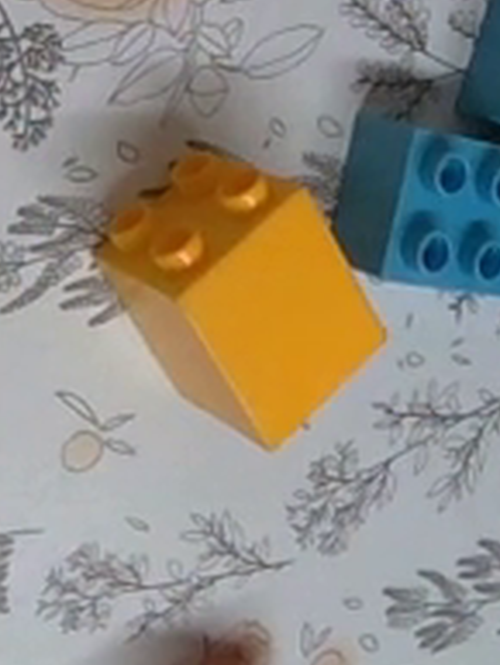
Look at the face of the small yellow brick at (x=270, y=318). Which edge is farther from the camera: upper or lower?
Lower

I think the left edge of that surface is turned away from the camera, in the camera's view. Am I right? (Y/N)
N

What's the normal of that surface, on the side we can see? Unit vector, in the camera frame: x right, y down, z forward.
(0.55, 0.29, -0.78)

